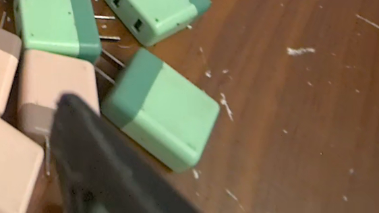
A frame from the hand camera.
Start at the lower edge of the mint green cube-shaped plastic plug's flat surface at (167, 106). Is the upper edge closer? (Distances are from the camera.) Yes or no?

no

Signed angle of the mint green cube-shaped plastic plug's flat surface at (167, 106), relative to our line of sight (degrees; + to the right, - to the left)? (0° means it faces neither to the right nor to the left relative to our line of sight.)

28

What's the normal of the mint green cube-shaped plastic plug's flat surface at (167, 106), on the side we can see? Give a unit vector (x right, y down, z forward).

[0.48, -0.28, -0.83]

